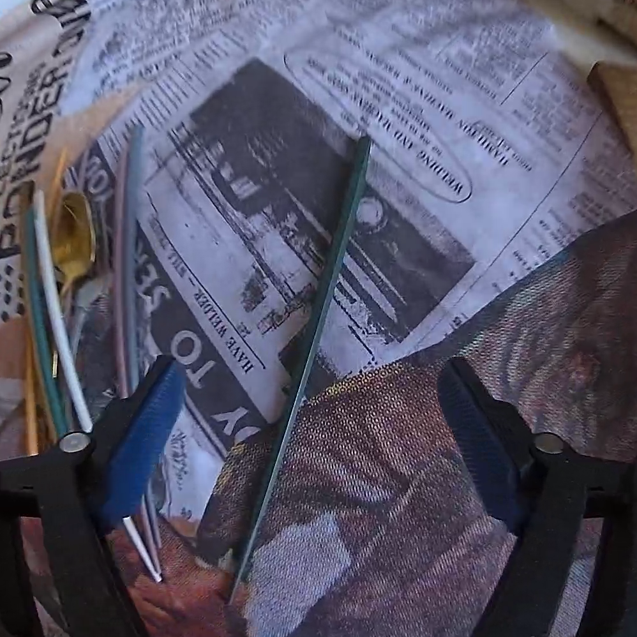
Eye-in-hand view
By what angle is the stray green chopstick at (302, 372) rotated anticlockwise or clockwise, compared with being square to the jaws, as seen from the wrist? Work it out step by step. Ends: upper (368, 136); lower (231, 601)
Axis, lower to upper (right, down, forward): x=0.27, y=-0.96, z=0.07
Fingers: x=-0.03, y=-0.39, z=0.92
Result: 18 deg clockwise
